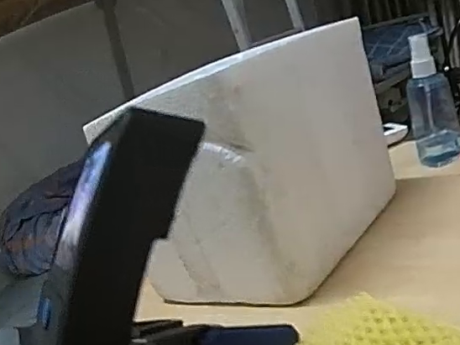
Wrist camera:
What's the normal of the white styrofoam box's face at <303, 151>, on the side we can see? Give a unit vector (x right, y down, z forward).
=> x=0.68, y=-0.10, z=-0.73
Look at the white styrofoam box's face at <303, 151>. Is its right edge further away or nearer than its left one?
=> Further away
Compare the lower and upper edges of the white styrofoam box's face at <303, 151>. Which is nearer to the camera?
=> Lower
